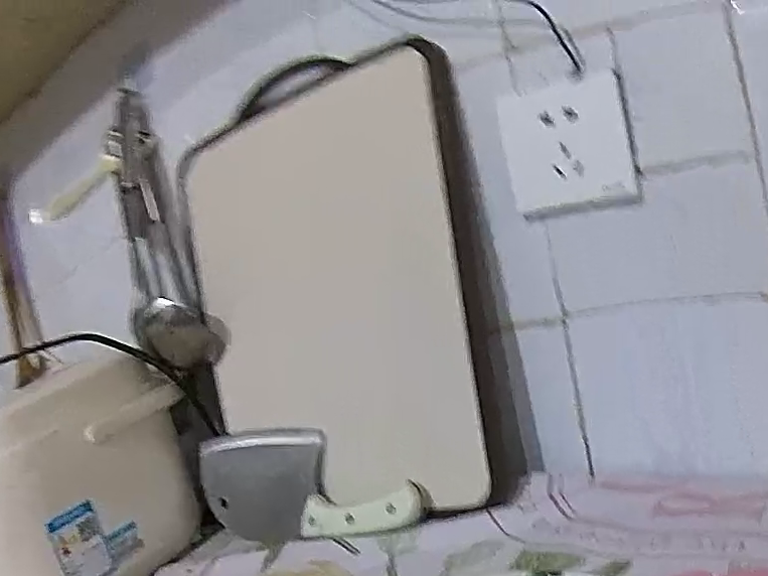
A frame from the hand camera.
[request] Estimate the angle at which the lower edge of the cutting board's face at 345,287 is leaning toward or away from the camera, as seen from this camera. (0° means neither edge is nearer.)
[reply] Away from the camera by 2 deg
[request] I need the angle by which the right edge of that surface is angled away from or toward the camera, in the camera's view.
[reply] Toward the camera by 40 deg
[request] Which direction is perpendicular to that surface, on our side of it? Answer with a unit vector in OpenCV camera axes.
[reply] x=-0.61, y=0.02, z=-0.79
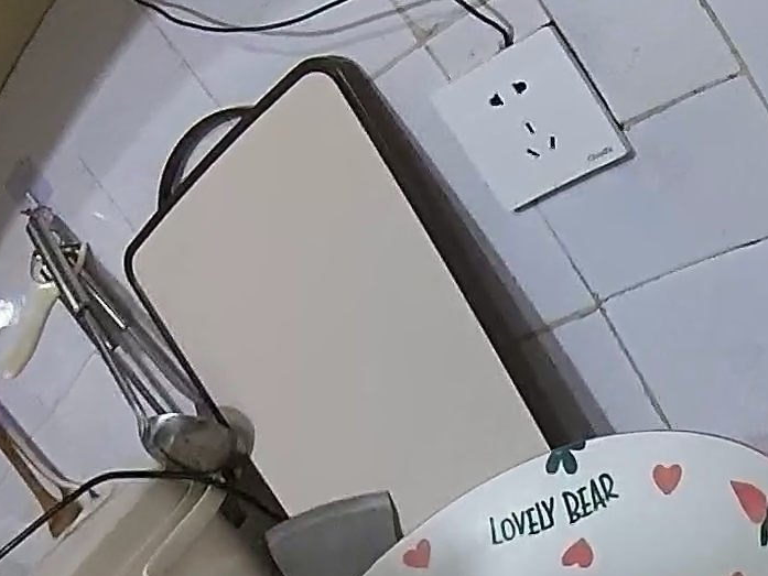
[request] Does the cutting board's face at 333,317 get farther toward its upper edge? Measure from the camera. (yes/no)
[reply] No
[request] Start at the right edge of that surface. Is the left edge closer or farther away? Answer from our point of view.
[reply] Farther away
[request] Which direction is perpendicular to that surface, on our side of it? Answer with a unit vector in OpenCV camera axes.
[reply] x=-0.57, y=0.29, z=-0.77
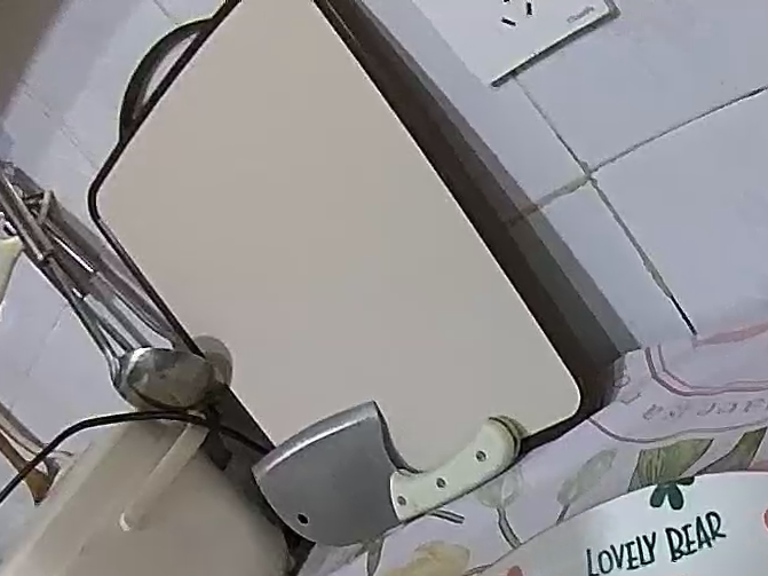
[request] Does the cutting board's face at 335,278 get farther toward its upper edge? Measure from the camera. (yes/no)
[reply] No
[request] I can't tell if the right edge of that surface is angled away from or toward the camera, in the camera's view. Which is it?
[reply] Toward the camera
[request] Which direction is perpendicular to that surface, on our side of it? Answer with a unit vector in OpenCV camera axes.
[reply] x=-0.55, y=0.38, z=-0.74
